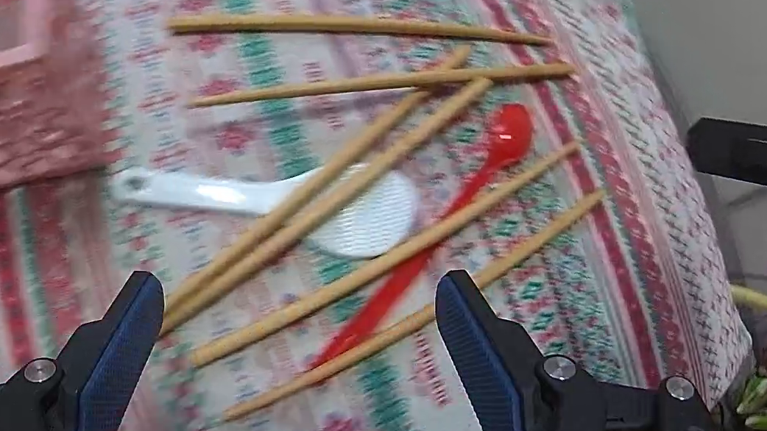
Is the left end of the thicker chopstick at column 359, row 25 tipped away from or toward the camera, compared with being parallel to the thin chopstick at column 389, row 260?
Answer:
Away.
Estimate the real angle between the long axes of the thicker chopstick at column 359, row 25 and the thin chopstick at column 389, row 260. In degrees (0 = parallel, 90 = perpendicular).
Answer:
23 degrees.
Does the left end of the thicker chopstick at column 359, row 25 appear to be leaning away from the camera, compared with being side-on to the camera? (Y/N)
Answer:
N
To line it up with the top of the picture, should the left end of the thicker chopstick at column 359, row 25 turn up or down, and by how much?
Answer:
Turn it 2 degrees down.
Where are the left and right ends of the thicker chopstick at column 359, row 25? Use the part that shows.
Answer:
column 166, row 25 and column 551, row 42
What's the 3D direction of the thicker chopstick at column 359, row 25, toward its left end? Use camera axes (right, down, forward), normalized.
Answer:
(-0.95, 0.06, -0.31)
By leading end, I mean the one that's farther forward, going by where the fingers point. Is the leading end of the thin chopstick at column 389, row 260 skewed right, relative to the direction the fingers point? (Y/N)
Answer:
Y
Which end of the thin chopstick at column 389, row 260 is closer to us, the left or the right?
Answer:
Left.
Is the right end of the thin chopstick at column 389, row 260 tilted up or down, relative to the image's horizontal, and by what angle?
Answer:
30 degrees up.
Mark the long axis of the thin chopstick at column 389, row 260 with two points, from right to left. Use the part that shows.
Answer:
column 576, row 141 and column 191, row 361
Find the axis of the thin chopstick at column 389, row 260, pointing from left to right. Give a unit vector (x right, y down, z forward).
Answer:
(0.82, -0.44, 0.36)
